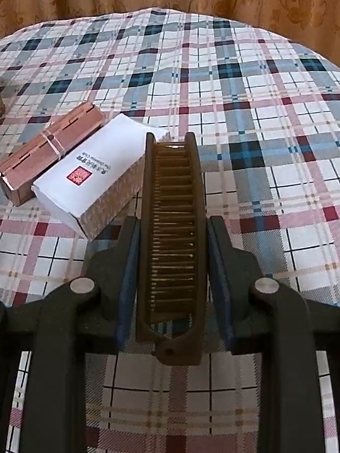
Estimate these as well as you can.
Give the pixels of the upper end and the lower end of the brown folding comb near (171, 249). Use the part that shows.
(175, 132) and (168, 365)

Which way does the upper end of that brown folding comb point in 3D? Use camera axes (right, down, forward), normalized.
[0.03, -0.89, 0.46]

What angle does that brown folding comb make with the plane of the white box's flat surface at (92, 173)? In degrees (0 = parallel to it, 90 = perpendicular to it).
3°

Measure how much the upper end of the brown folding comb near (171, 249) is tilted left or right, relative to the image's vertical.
right by 2°

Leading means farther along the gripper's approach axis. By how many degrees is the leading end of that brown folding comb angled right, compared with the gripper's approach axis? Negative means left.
2

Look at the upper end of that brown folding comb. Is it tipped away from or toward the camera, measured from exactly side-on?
away

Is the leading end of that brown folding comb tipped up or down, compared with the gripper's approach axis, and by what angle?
up by 33°

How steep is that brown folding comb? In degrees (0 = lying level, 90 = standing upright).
6°

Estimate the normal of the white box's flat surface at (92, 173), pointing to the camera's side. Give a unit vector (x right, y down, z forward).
[-0.04, -0.51, -0.86]

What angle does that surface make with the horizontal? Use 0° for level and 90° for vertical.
5°

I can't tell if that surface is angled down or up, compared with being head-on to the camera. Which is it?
up

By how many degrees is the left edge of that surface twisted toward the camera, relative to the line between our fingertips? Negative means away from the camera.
-3

